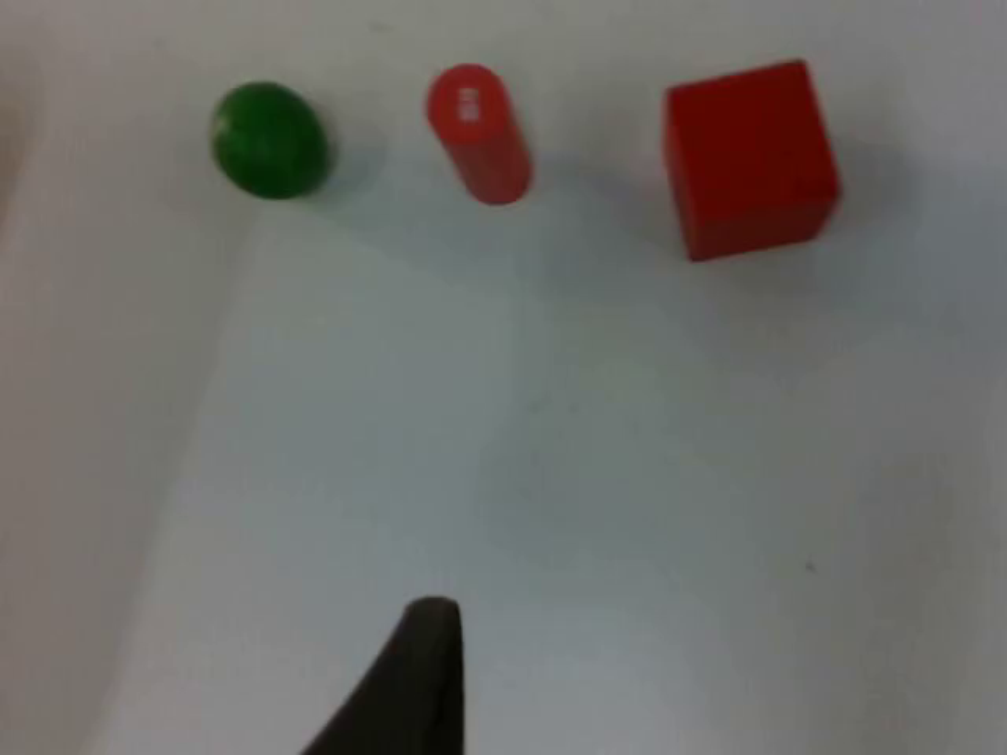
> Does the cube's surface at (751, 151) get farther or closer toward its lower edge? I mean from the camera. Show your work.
Normal (right, down, forward): (-0.14, -0.17, -0.98)
Result: closer
